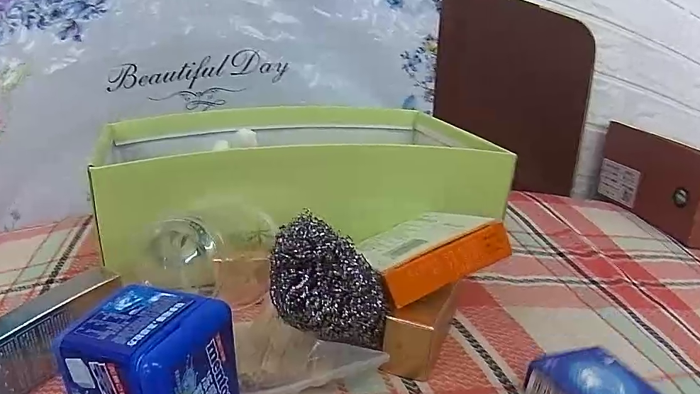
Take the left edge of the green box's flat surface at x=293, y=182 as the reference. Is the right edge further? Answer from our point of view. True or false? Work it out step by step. Normal (right, down, forward): x=0.33, y=0.33, z=-0.89
Result: True
